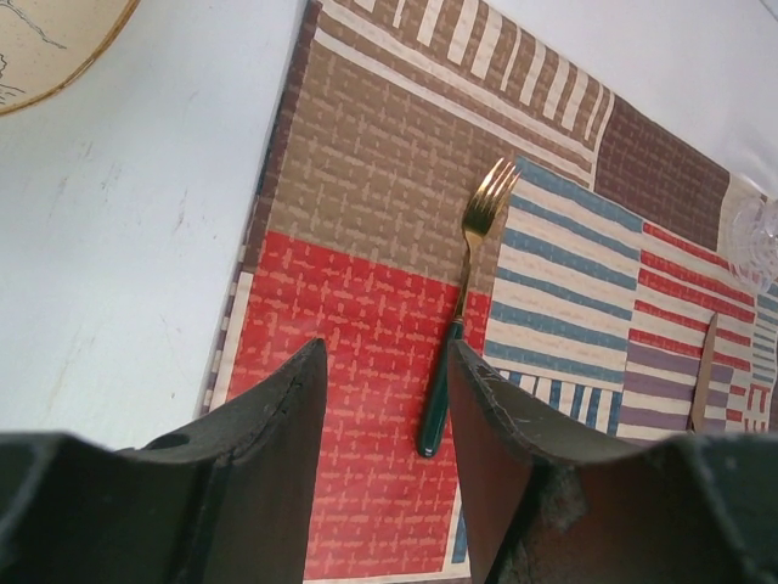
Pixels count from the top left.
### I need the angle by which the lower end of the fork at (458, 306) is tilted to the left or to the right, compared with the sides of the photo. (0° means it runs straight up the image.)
14 degrees left

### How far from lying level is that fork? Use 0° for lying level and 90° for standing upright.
2 degrees

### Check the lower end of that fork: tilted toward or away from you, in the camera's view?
toward

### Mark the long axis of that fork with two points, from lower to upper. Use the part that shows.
(422, 456) and (494, 156)

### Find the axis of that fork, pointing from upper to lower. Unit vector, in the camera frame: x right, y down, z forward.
[-0.26, 0.95, -0.19]

